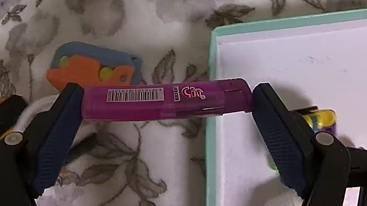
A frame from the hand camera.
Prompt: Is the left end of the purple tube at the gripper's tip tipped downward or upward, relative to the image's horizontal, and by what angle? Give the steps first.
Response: Ends: left 82,106; right 251,92
Result: downward by 5 degrees

